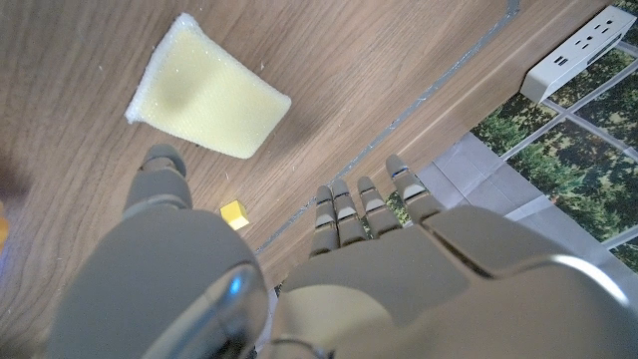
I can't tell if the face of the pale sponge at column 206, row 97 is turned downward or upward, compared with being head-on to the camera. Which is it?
Downward.

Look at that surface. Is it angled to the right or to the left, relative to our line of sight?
To the right.

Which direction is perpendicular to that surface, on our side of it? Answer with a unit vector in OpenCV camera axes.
(0.45, 0.71, -0.54)

